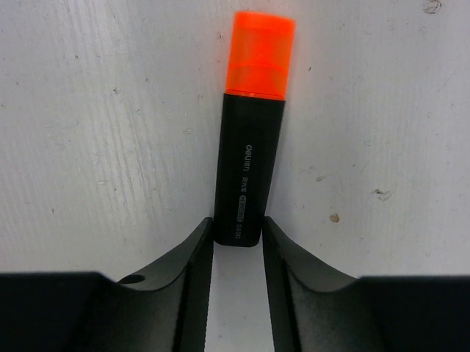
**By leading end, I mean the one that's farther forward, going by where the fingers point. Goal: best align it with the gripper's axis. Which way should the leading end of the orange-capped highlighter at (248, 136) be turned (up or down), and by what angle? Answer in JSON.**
{"turn": "down", "degrees": 58}

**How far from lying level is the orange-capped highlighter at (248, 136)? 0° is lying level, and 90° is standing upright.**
1°

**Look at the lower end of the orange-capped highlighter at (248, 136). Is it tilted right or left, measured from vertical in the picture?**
left

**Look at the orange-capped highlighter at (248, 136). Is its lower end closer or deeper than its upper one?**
deeper

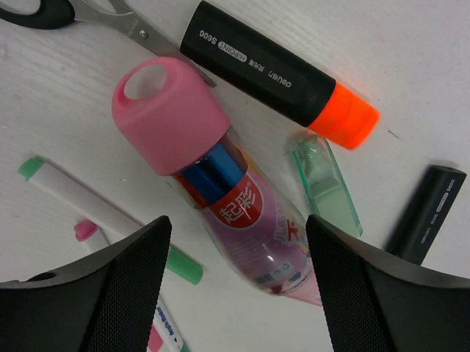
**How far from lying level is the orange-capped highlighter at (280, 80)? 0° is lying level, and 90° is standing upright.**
4°

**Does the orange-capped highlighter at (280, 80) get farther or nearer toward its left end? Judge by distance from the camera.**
nearer

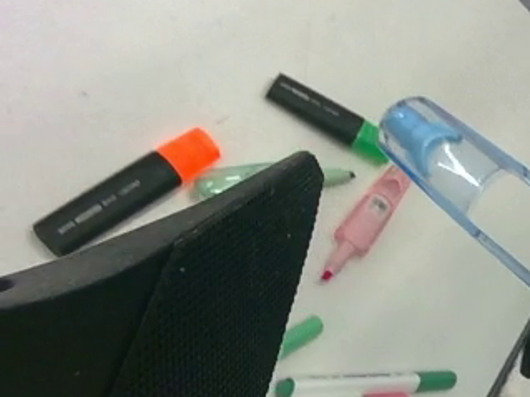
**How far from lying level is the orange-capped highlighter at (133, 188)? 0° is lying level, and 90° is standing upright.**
3°

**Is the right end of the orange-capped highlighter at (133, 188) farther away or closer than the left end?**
farther away

